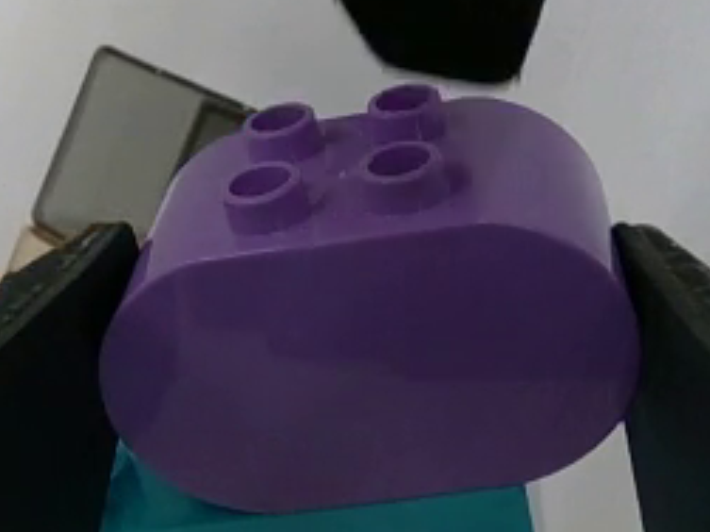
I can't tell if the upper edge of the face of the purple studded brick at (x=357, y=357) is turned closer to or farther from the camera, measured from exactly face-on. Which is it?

Closer to the camera

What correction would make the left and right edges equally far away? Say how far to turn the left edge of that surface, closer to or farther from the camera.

Turn it 5 degrees closer to the camera

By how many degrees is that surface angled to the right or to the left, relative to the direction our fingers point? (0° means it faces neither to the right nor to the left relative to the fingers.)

2 degrees to the left

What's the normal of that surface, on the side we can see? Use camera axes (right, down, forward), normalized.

[-0.08, 0.53, -0.85]

